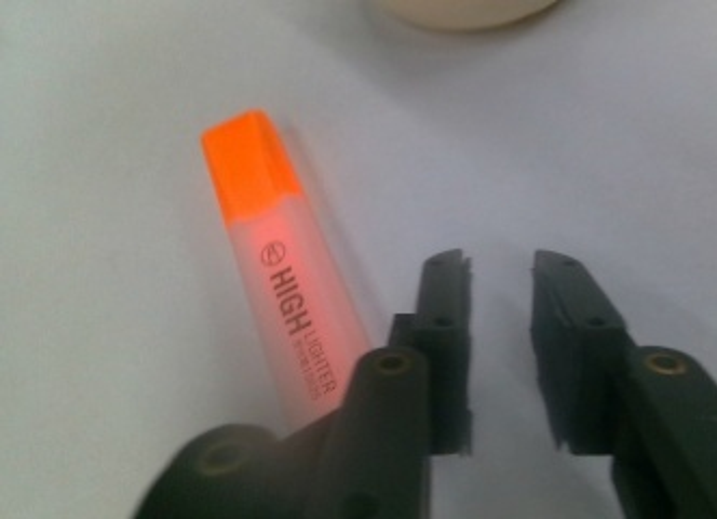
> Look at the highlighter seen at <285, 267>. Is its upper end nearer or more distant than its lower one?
More distant
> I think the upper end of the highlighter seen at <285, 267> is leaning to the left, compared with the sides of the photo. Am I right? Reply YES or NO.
YES
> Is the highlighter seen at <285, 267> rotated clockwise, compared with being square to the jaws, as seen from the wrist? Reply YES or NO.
NO
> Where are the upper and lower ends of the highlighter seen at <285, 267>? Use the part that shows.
<232, 114> and <335, 412>
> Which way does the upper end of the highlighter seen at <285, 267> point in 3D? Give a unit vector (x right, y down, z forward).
(-0.34, -0.80, 0.50)
